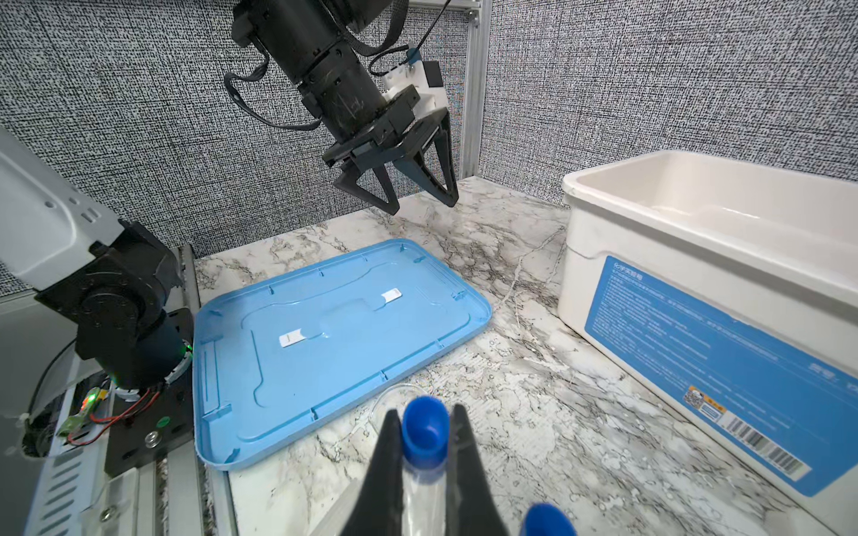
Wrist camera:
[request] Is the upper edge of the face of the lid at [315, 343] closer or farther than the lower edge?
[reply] farther
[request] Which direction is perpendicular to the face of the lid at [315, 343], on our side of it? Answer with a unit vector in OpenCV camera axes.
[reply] x=0.00, y=-0.83, z=-0.56
